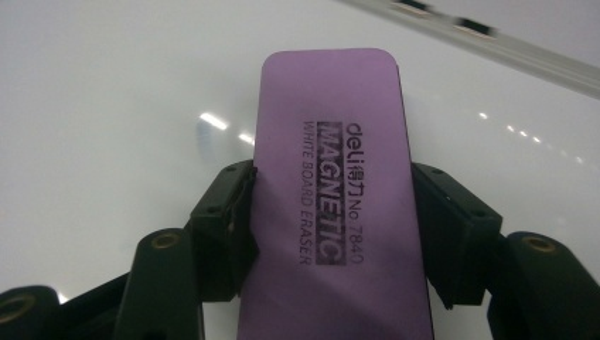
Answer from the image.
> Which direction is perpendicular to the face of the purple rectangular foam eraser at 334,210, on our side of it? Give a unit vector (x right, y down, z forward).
x=-0.09, y=-0.32, z=-0.94
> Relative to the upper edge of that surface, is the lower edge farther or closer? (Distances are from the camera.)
Closer
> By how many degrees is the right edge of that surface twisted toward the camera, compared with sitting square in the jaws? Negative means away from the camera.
6
